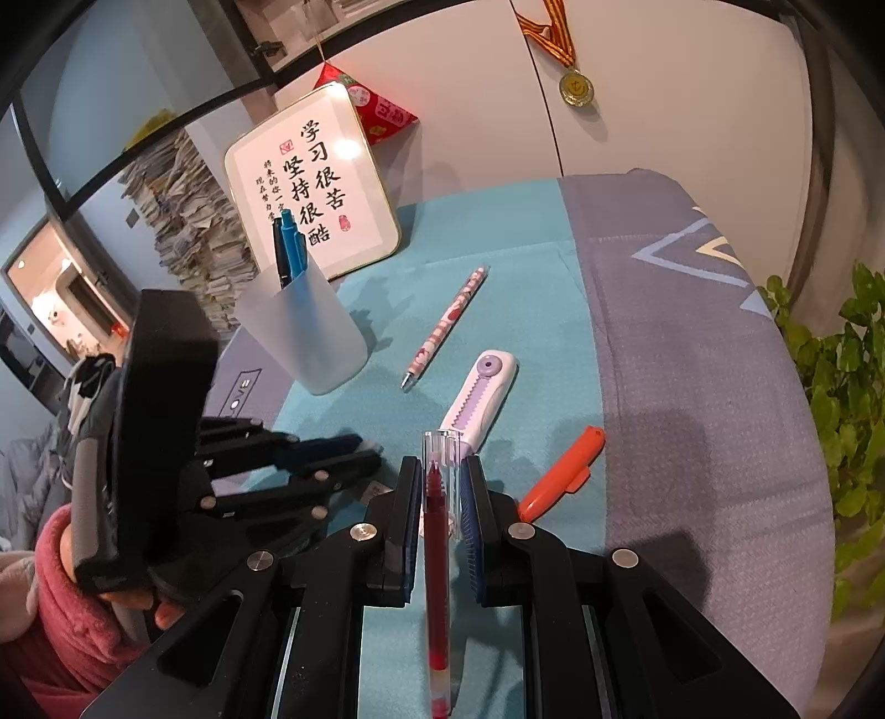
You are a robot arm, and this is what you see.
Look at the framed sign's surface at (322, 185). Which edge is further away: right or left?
Left.

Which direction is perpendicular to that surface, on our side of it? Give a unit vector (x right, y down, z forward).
[-0.09, 0.38, -0.92]

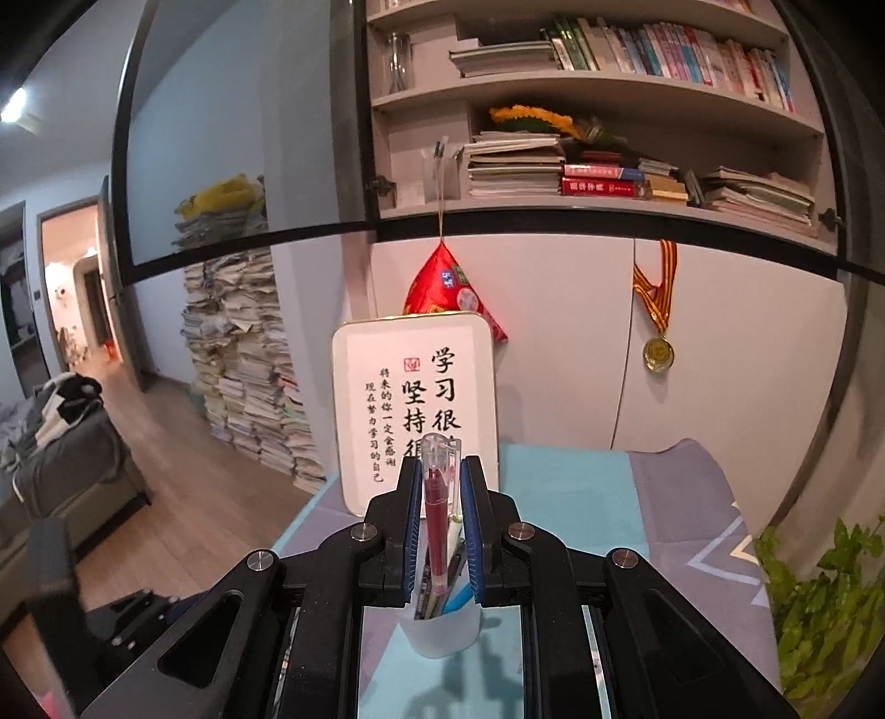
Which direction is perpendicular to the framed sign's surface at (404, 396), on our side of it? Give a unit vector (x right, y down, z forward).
[-0.06, -0.06, -1.00]

